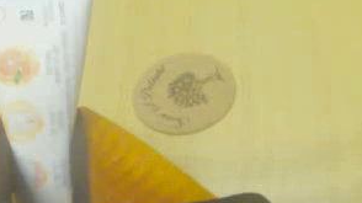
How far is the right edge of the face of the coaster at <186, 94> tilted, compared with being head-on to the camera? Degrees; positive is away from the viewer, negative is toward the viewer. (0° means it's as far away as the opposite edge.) -6
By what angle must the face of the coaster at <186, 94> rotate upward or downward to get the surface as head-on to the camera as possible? Turn it downward by 25 degrees
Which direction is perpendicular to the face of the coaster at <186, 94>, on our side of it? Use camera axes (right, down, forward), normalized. [-0.10, -0.41, -0.91]
